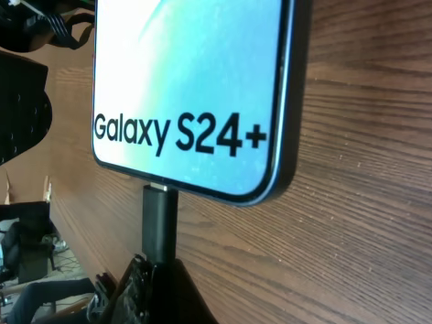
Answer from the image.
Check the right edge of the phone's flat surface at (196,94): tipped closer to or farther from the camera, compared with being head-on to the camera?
Closer.
